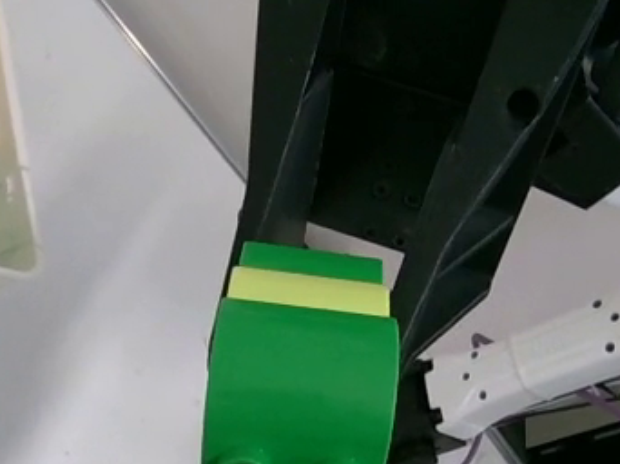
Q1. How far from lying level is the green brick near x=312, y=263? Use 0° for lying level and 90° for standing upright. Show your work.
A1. Ends: left x=241, y=253; right x=383, y=273
Axis, right to left (right, down, forward): x=-0.99, y=-0.14, z=-0.02
Up: x=0.77, y=-0.45, z=-0.46
Result: 44°

